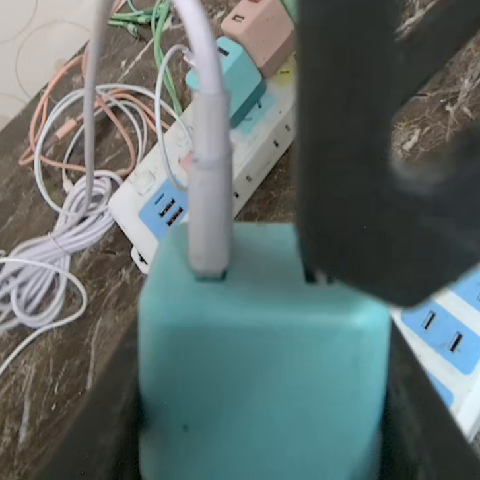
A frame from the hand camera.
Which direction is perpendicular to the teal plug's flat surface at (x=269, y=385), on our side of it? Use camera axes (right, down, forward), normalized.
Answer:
x=-0.08, y=0.43, z=-0.90
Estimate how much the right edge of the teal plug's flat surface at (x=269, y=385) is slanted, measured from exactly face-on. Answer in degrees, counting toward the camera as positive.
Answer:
1
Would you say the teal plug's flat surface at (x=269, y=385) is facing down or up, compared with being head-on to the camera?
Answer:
Down.
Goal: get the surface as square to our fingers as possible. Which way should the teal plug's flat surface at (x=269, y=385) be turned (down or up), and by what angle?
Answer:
Turn it down by 19°.
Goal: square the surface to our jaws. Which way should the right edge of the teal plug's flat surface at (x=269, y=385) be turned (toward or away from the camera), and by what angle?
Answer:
Turn it away from the camera by 3°.
